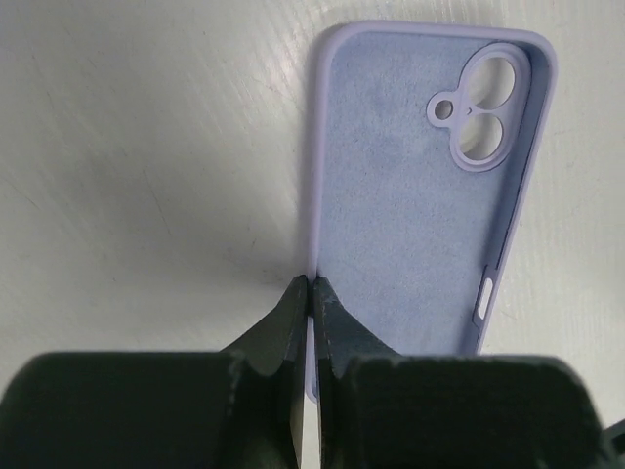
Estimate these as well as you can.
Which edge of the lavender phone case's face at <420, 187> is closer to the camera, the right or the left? the left edge
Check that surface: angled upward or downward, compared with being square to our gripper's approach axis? upward
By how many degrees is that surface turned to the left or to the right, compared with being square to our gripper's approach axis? 13° to the right
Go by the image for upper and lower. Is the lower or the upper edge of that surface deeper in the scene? the lower edge
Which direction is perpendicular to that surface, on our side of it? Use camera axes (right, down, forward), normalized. [0.20, 0.41, -0.89]
